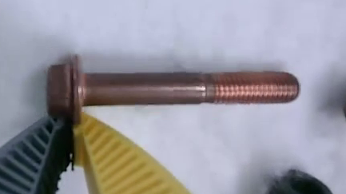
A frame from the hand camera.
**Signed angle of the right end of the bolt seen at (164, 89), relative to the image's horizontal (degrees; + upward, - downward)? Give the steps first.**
Ends: right (300, 87); left (46, 91)
Result: 1

